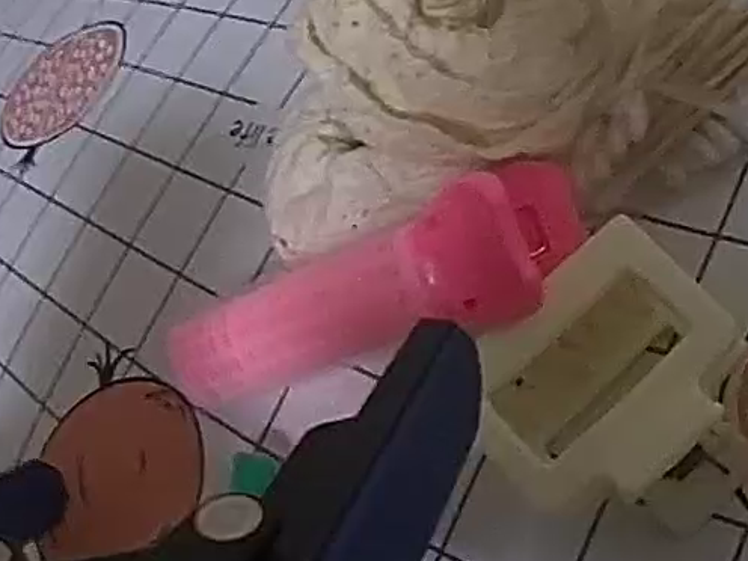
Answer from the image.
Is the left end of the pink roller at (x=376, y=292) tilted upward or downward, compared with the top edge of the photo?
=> downward
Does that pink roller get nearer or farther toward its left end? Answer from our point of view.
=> farther
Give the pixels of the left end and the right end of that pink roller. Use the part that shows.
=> (x=173, y=374) and (x=581, y=207)
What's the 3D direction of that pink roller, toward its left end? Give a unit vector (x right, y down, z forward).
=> (-0.72, 0.31, 0.62)
